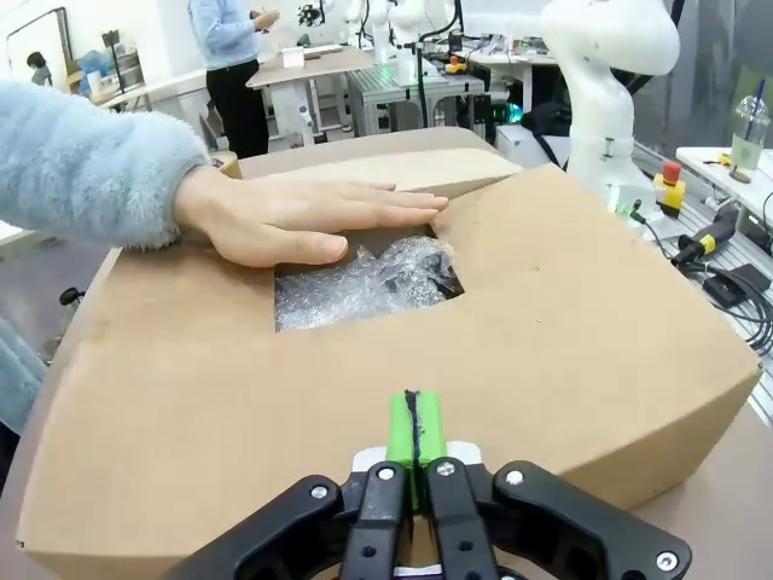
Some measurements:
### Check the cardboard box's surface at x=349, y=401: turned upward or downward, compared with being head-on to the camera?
up

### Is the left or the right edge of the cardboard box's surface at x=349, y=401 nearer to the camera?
right

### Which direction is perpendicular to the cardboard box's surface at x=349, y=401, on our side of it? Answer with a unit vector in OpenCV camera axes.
x=-0.08, y=-0.81, z=-0.57

